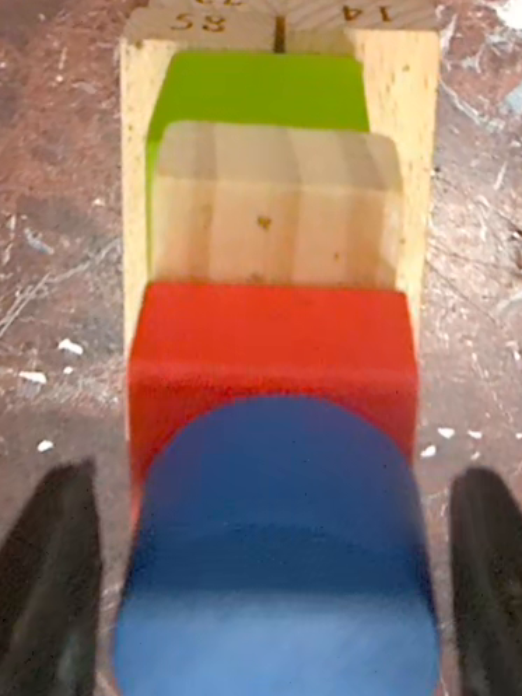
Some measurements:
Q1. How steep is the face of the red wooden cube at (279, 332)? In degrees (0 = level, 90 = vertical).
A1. 80 degrees

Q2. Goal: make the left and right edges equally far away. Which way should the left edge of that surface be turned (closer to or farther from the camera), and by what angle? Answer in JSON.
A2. {"turn": "farther", "degrees": 4}

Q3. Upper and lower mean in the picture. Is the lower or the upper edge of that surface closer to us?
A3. lower

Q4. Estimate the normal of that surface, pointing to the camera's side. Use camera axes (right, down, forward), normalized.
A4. (0.04, -0.67, -0.74)

